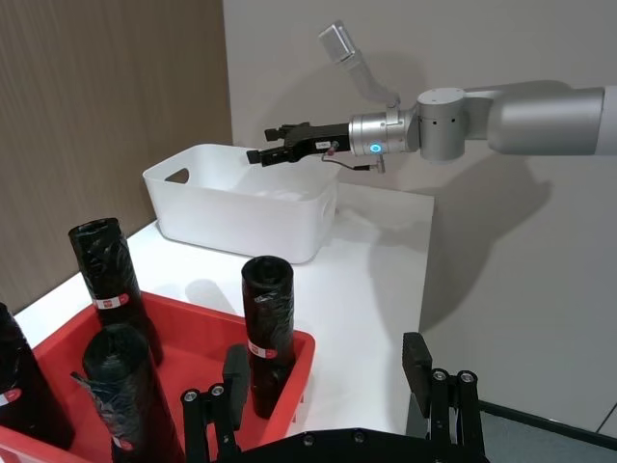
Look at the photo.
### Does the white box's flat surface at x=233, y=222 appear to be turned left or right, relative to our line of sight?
left

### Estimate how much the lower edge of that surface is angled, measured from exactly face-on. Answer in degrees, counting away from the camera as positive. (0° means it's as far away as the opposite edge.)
34

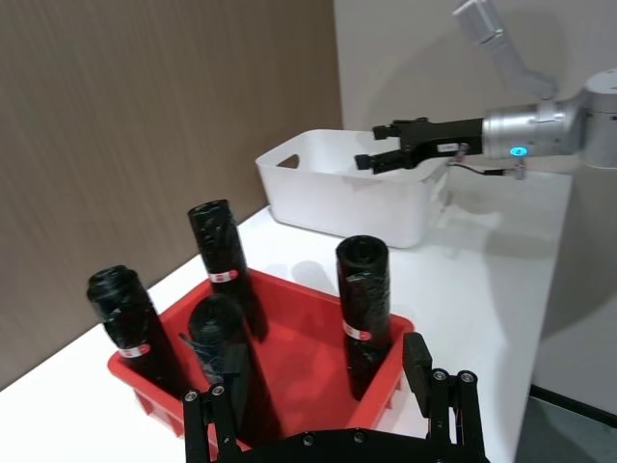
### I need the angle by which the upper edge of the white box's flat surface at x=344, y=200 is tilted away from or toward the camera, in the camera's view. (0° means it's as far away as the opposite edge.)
33° toward the camera

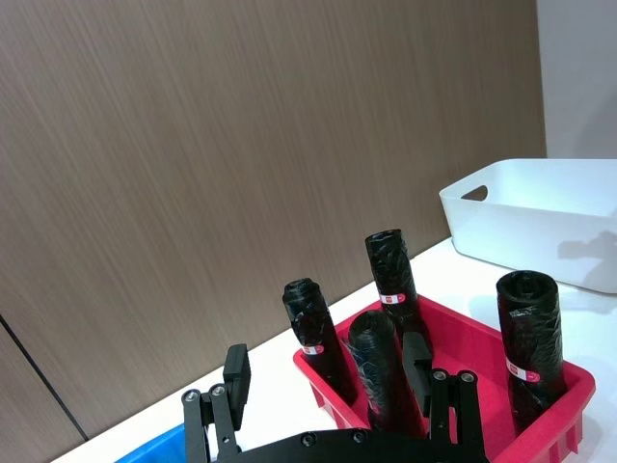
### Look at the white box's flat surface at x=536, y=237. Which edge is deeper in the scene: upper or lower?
the lower edge

